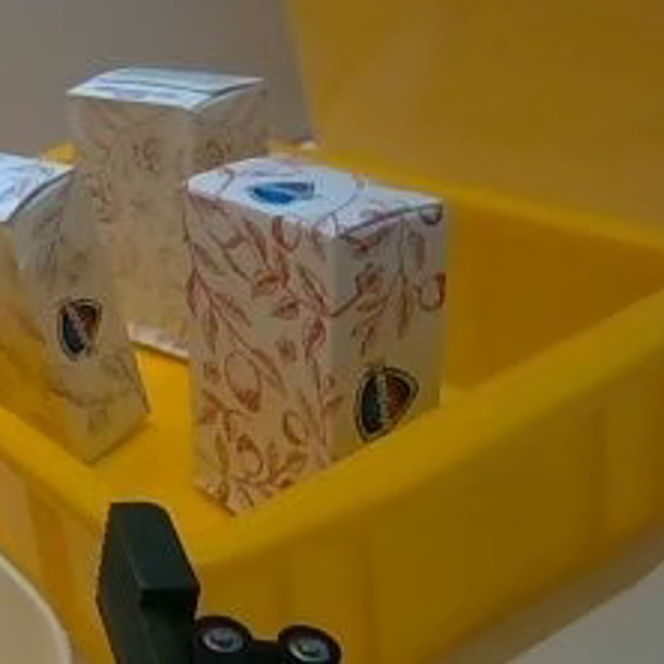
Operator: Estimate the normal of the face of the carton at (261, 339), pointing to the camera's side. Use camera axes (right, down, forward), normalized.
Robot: (-0.75, 0.29, -0.60)
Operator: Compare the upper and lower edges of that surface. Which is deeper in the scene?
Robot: lower
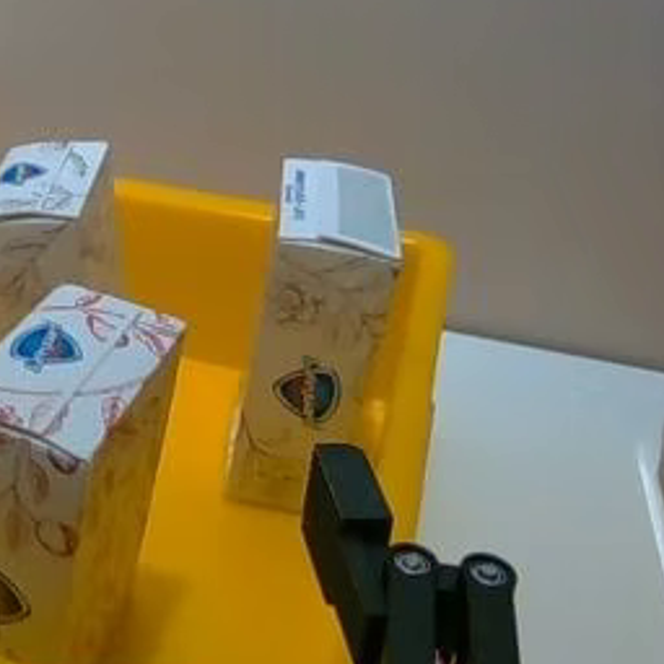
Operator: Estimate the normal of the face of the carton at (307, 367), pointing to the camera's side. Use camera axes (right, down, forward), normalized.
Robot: (-0.06, 0.50, -0.86)
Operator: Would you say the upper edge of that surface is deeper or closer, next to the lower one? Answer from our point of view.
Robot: closer
